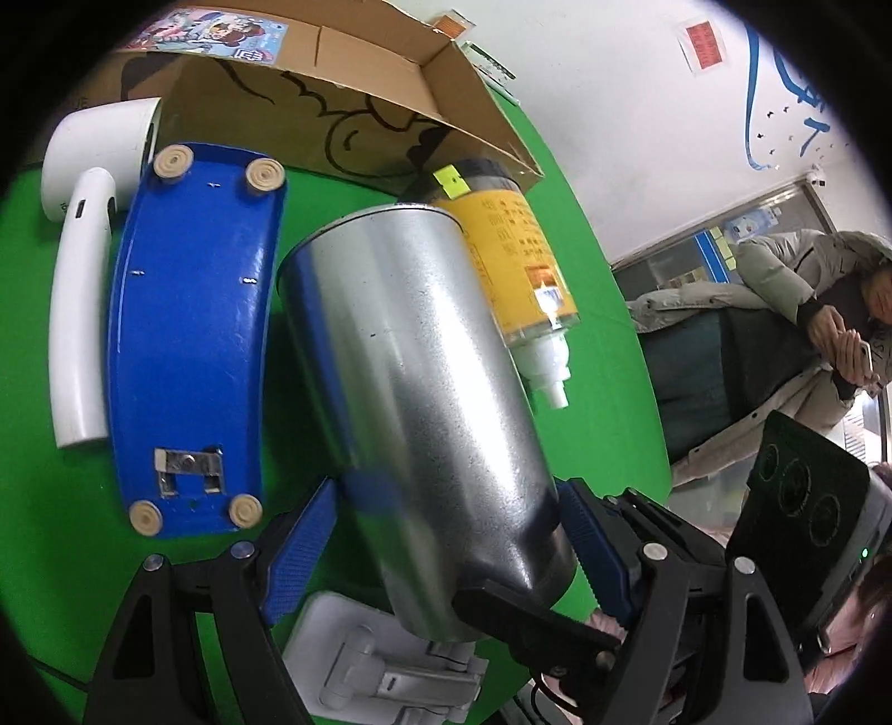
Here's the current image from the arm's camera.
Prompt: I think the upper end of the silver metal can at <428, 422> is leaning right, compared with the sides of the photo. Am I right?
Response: No.

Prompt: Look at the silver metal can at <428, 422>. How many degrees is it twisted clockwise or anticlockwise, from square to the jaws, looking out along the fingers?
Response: 21° anticlockwise.

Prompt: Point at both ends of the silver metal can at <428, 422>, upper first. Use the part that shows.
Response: <359, 212> and <505, 628>

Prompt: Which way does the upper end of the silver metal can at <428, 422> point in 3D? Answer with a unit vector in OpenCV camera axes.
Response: (-0.33, -0.94, 0.12)

